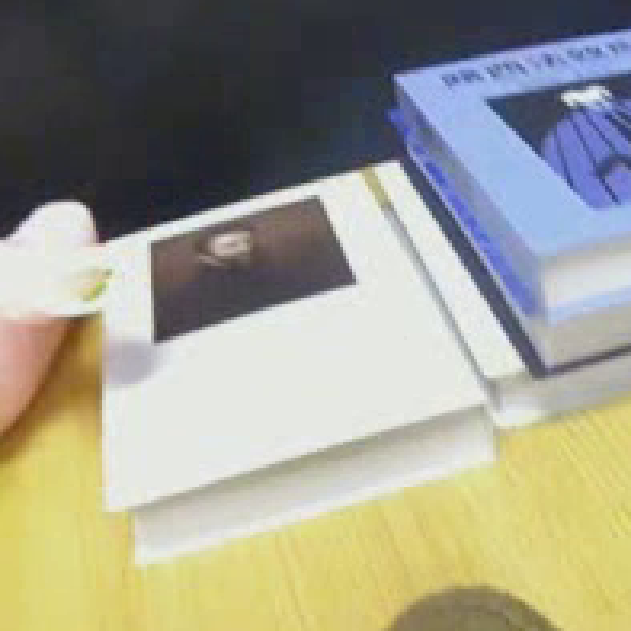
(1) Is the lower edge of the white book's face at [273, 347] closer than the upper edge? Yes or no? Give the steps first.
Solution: Normal (right, down, forward): [-0.22, -0.81, -0.54]
Result: yes
